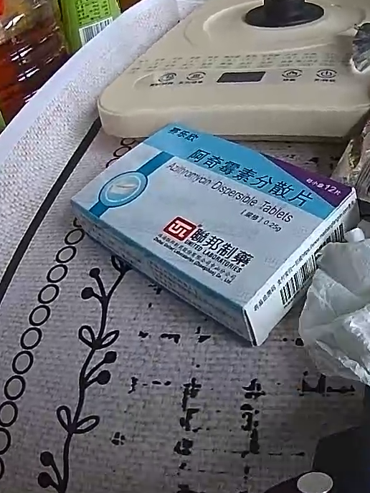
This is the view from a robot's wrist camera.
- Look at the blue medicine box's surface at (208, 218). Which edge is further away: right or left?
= Left
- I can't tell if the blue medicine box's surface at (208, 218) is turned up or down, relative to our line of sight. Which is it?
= Up
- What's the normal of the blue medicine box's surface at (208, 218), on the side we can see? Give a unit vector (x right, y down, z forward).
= [-0.25, -0.68, -0.69]
